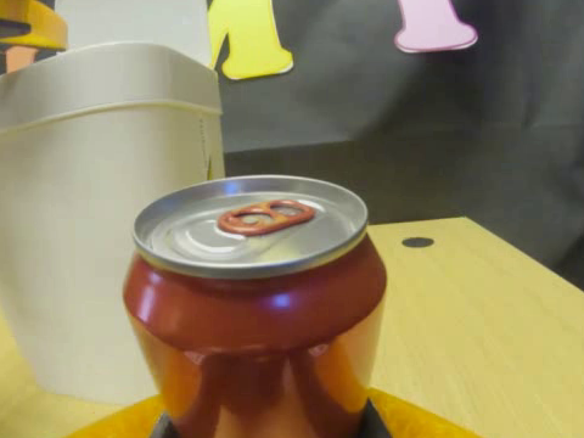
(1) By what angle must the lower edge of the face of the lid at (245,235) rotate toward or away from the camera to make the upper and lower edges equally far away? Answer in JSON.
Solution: {"turn": "away", "degrees": 60}
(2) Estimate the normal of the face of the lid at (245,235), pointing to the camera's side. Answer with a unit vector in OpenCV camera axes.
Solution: [-0.04, -0.89, -0.46]
